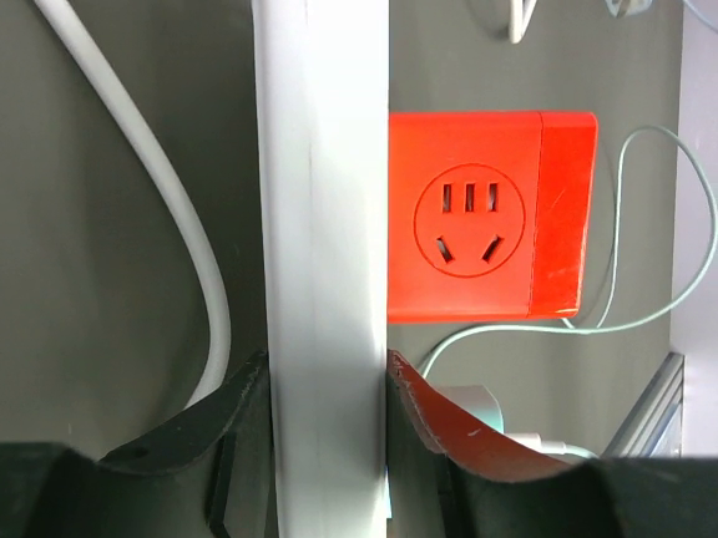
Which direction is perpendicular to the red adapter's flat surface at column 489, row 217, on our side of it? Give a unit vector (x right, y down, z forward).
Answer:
[0.10, 0.14, -0.98]
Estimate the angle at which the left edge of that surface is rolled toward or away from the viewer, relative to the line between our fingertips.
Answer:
3 deg toward.
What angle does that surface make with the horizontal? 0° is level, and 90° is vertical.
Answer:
40 deg.
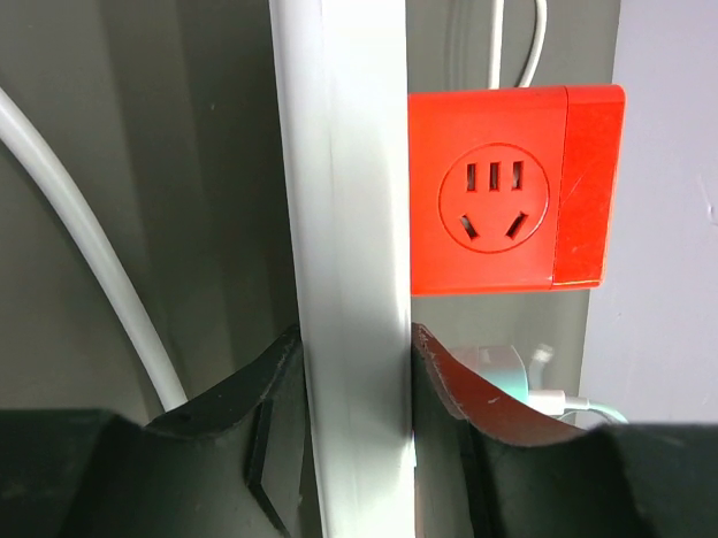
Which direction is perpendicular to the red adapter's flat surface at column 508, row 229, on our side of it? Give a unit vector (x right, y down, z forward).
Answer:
[-0.02, 0.27, -0.96]
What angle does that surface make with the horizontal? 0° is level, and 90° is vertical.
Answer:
51 deg.
